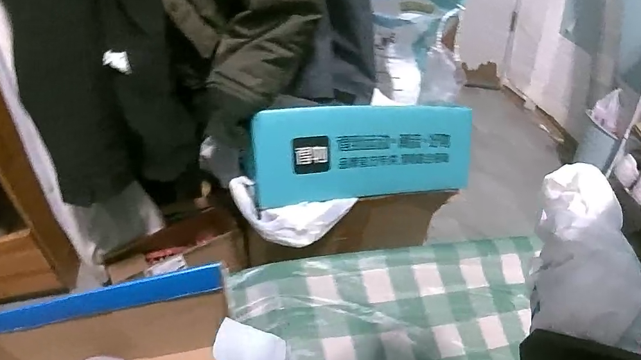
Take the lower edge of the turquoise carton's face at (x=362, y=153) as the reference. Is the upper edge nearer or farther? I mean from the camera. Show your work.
Normal (right, down, forward): (0.32, 0.30, -0.90)
Result: nearer
